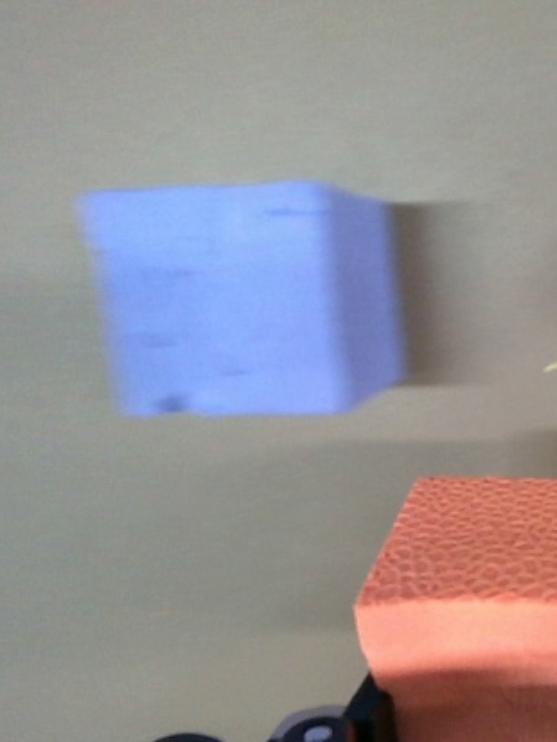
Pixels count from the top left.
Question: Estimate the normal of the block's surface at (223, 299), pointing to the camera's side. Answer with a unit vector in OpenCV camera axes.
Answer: [-0.41, 0.19, -0.89]

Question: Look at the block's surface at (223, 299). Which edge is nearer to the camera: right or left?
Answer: right

